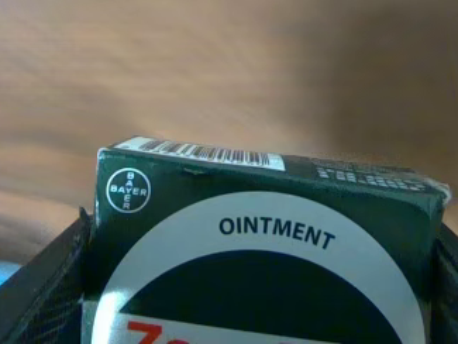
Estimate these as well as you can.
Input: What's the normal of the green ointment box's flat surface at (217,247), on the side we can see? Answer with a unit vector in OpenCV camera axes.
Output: (-0.13, 0.09, -0.99)
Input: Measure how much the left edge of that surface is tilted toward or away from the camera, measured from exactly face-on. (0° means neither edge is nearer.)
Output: 9° away
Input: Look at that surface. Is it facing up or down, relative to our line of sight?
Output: down
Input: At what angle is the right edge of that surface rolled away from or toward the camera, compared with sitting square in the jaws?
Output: 3° toward
